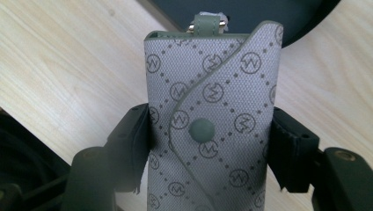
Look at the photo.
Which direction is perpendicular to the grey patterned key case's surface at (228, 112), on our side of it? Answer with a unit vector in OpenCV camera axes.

(-0.16, 0.18, -0.97)

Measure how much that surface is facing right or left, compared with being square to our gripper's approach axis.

left by 10 degrees

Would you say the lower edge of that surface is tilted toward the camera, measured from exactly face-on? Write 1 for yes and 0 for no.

0

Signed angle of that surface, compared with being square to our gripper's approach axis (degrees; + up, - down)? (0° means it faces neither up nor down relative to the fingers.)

8

